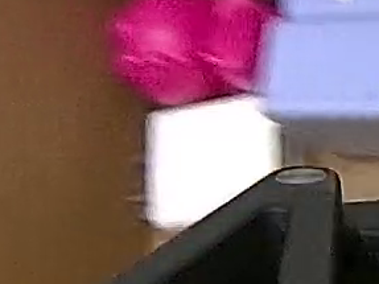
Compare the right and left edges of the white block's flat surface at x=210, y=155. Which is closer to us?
right

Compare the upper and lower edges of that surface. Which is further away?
upper

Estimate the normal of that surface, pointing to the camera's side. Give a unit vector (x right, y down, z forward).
[-0.57, -0.29, -0.77]

